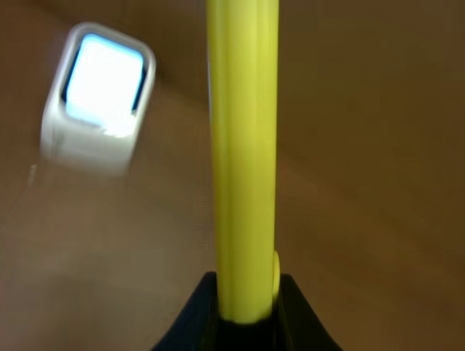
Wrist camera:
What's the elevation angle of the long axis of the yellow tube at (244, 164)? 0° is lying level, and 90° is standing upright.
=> 33 degrees.
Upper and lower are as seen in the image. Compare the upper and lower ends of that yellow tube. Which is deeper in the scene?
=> The lower end.
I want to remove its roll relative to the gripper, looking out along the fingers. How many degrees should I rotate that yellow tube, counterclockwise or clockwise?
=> 0 degrees.
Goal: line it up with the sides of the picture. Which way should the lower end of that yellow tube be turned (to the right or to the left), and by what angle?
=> 0 degrees.
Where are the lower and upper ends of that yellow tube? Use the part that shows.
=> (244, 323) and (245, 0)
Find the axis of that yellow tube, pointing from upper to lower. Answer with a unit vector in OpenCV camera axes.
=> x=0.01, y=0.97, z=0.25
